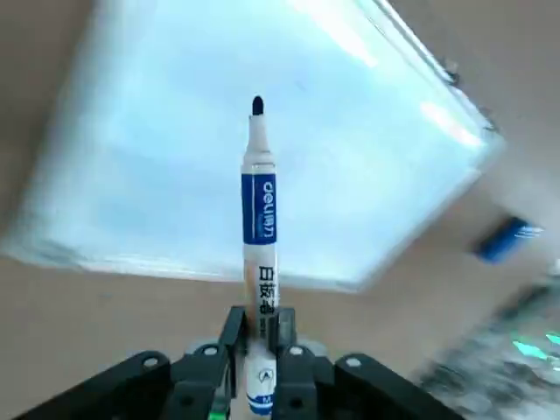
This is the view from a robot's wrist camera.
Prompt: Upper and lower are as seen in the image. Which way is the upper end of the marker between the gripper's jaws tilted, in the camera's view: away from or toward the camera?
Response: Toward the camera

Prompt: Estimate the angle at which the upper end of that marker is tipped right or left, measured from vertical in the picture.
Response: Left by 1 deg

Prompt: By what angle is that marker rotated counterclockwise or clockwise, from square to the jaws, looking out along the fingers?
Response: 0 deg

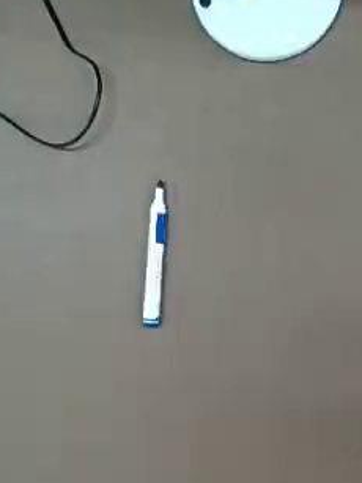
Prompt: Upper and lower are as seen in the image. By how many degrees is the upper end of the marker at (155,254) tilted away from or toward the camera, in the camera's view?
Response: 0 deg

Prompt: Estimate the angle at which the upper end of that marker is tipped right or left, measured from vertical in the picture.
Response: Right by 4 deg

